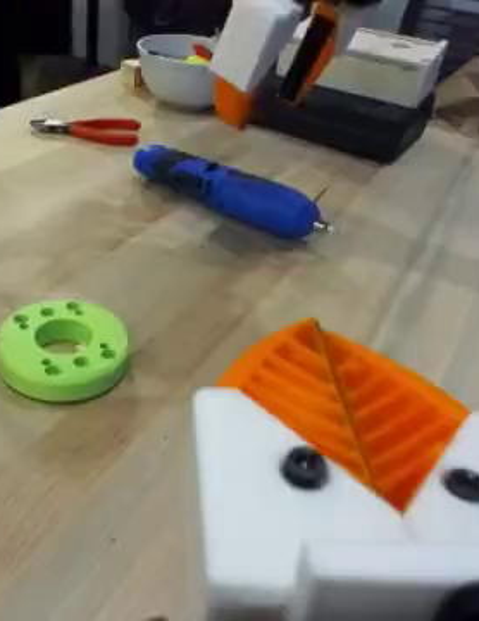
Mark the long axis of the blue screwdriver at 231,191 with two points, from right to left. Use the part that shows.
327,230 and 135,153
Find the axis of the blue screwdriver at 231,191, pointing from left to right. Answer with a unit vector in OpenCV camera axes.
[0.80, 0.42, -0.42]
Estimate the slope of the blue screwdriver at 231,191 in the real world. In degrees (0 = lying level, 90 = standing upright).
1 degree
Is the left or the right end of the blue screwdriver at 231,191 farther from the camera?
left
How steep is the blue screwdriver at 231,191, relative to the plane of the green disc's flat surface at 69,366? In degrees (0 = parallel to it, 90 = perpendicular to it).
1 degree
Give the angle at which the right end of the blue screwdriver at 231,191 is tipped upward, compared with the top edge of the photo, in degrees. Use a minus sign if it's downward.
-22
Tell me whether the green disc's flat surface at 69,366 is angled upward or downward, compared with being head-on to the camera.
up
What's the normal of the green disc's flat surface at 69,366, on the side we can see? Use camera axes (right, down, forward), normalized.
[0.15, -0.80, -0.58]
